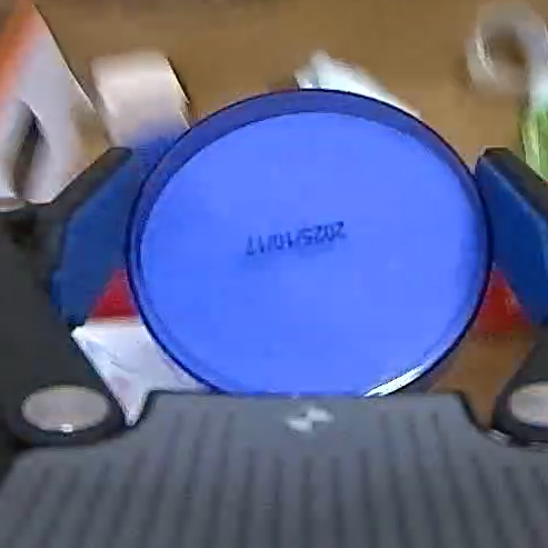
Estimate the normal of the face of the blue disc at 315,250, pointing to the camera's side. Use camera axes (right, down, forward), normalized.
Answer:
(-0.07, -0.25, -0.97)
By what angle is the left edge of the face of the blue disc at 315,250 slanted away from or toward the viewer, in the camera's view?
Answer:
away by 2°
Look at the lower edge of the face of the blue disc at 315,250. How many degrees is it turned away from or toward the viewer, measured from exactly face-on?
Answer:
toward by 16°
